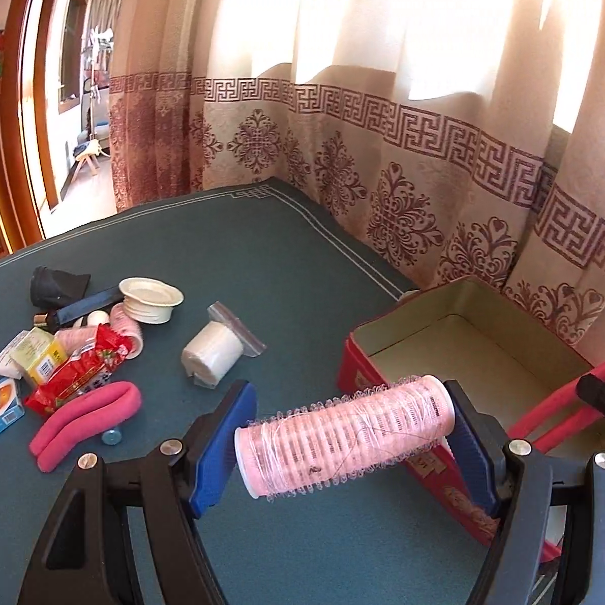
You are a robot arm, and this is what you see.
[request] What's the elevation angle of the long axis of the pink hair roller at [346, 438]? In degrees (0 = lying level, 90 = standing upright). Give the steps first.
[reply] Ends: right [449, 397]; left [239, 469]
Axis, left to right (right, down, forward): [0.96, -0.24, 0.13]
Up: [0.04, -0.76, -0.65]
Result: 8 deg.
